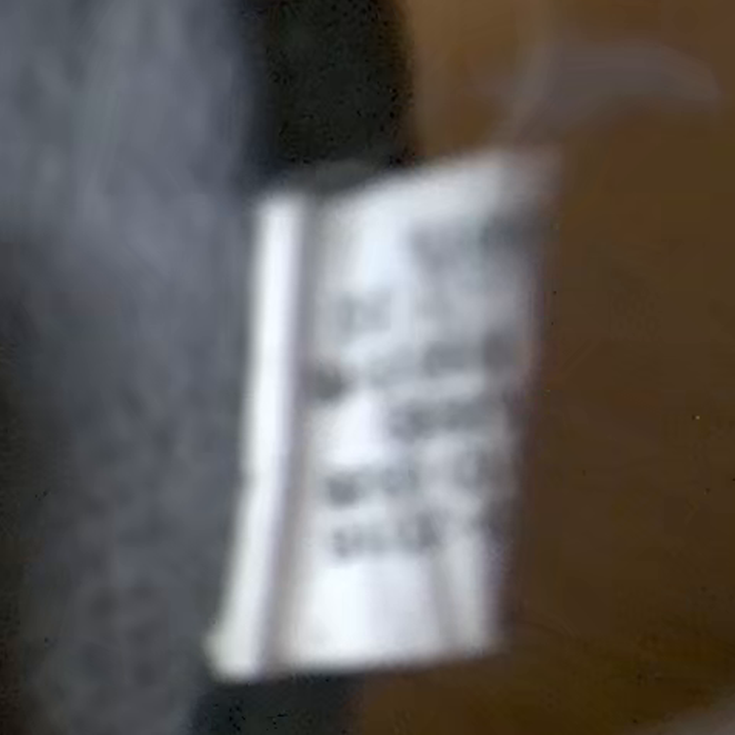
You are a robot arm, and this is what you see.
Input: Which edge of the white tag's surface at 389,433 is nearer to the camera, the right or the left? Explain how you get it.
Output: Normal (right, down, forward): (0.57, -0.01, -0.82)
Result: left
